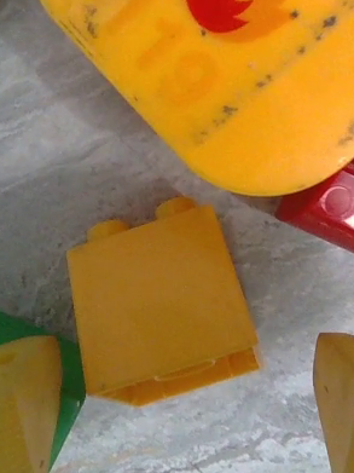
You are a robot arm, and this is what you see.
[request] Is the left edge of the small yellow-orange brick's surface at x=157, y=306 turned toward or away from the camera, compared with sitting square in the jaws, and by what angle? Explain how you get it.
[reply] Normal (right, down, forward): [-0.22, -0.33, -0.92]
Line between the fingertips: [1.00, 0.00, -0.02]
Result: 12 degrees away
